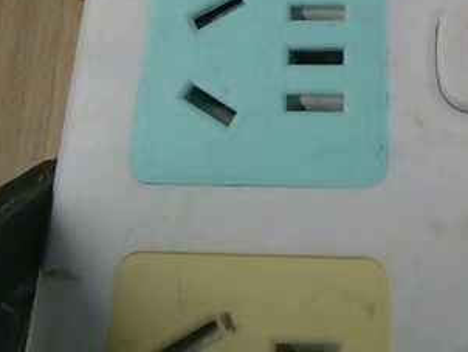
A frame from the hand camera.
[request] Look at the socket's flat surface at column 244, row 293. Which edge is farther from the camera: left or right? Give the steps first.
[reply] Normal (right, down, forward): x=-0.24, y=-0.01, z=-0.97
Result: Left
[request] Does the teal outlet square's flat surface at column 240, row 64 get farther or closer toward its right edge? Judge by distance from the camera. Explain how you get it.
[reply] Normal (right, down, forward): x=-0.24, y=-0.07, z=-0.97
Result: Closer
